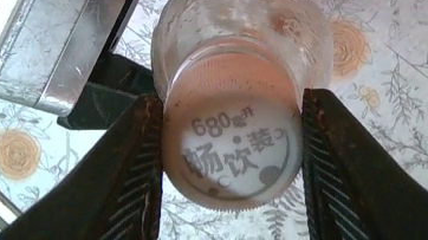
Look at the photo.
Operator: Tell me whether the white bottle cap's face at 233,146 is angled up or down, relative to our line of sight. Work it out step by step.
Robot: Normal (right, down, forward): x=0.00, y=0.29, z=-0.96
Result: Down.
